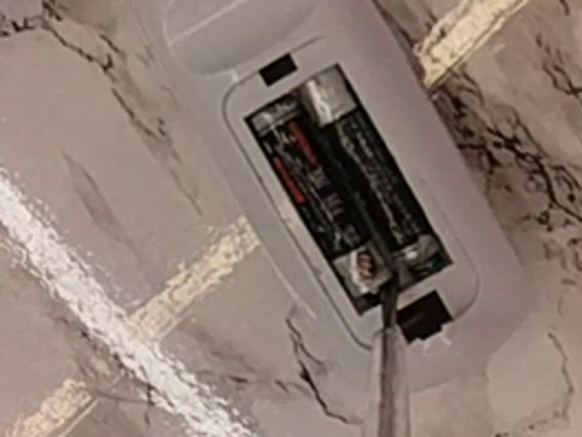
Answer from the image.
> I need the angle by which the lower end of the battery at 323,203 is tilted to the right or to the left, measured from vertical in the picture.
To the right by 31 deg.
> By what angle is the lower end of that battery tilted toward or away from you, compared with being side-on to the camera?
Away from me by 5 deg.
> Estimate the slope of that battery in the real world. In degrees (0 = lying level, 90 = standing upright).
0 deg.
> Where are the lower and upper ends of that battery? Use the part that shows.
381,300 and 266,106
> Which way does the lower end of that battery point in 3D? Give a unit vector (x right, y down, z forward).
[0.51, 0.86, 0.08]
